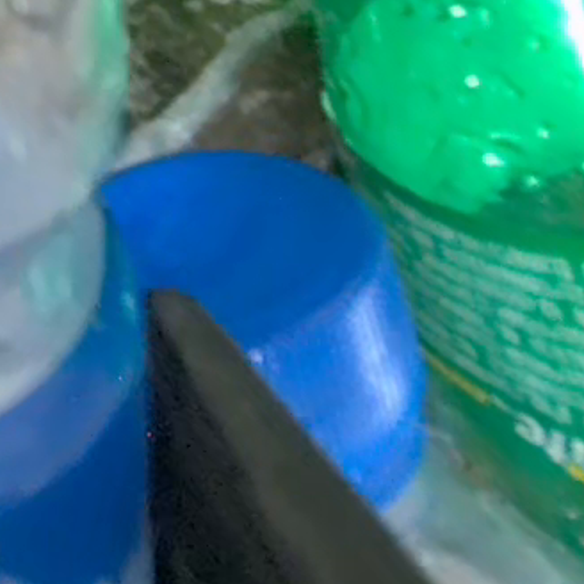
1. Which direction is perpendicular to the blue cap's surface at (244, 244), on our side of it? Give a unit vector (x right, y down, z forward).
x=0.09, y=-0.65, z=-0.75
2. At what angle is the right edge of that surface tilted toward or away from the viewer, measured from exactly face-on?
6° away from the viewer
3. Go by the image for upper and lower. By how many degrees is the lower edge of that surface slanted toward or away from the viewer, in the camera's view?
42° toward the viewer
